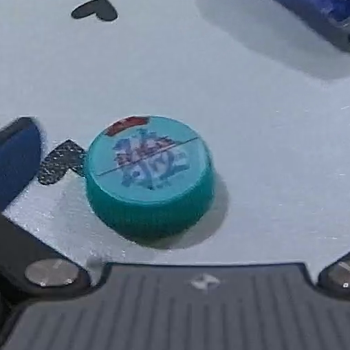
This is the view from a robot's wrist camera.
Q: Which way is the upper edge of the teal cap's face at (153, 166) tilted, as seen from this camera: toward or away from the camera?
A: away
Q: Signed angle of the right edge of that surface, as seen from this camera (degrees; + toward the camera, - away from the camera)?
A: 2
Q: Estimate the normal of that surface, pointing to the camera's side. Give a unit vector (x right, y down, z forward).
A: x=0.00, y=-0.62, z=-0.79
